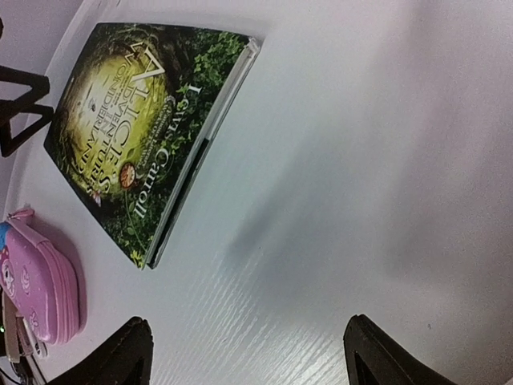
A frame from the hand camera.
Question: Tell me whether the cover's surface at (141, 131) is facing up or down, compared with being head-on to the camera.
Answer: up

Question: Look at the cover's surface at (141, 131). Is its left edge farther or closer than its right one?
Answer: farther

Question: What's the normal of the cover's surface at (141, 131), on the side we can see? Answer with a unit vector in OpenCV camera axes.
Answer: (-0.44, -0.09, -0.89)

